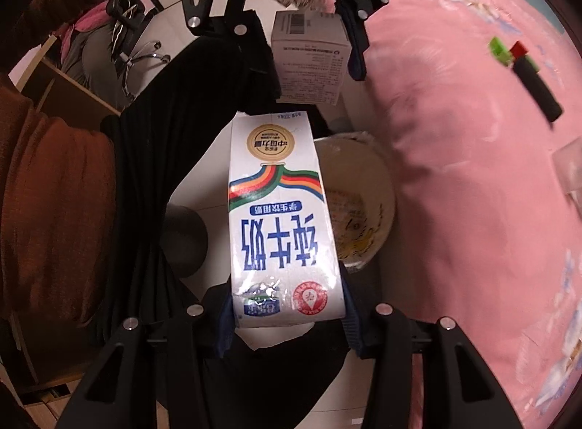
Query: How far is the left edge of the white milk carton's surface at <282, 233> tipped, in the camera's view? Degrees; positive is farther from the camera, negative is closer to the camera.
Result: 0
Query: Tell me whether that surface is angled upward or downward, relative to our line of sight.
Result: upward
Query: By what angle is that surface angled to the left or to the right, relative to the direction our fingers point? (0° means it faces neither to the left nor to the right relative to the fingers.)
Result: to the right by 2 degrees
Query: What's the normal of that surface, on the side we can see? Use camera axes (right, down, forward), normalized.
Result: (0.04, -0.39, -0.92)
